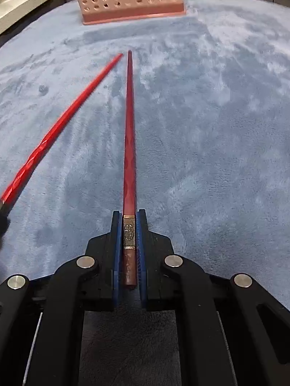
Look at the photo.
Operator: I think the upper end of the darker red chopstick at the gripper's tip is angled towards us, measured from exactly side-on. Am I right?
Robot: no
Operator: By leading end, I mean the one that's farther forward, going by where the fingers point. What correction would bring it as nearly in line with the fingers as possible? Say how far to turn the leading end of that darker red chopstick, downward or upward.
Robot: turn it 39 degrees down
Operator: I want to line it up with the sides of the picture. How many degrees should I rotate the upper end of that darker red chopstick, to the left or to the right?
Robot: 0 degrees
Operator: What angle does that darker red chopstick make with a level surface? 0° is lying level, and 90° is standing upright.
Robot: 3 degrees
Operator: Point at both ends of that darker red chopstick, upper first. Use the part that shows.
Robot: (130, 50) and (129, 287)
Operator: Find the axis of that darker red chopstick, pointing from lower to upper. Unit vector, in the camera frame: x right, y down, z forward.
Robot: [-0.03, -0.88, 0.48]
